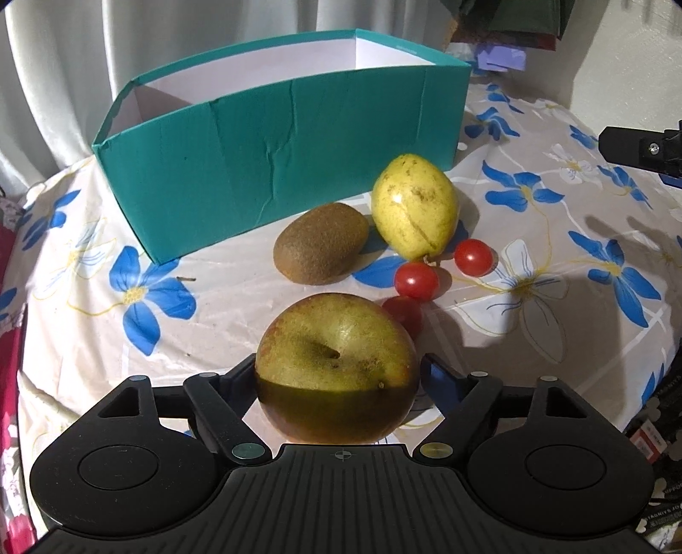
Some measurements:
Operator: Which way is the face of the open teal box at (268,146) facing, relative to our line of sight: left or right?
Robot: right
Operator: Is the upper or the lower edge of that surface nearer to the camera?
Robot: upper
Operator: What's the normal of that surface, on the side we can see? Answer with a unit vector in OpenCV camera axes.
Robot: [0.44, 0.71, -0.55]
